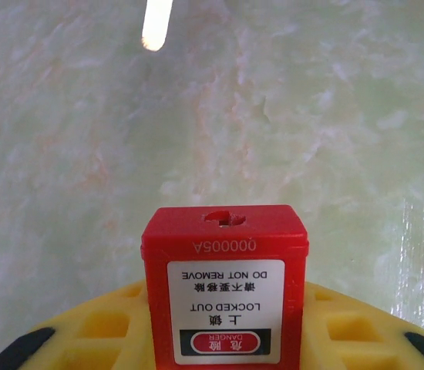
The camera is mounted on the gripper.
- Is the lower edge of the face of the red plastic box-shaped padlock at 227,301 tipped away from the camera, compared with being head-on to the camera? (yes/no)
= Yes.
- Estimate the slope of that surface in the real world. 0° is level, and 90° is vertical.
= 38 degrees.
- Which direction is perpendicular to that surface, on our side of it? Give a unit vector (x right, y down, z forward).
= (-0.02, 0.25, -0.97)
